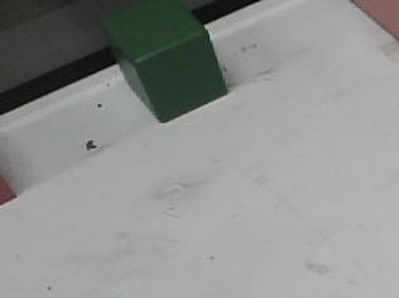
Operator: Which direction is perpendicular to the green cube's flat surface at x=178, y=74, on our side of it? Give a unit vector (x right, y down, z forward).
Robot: (0.41, 0.56, -0.72)
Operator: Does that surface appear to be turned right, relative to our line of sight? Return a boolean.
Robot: true
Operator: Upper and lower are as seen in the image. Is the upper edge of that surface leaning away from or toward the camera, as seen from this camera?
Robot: toward
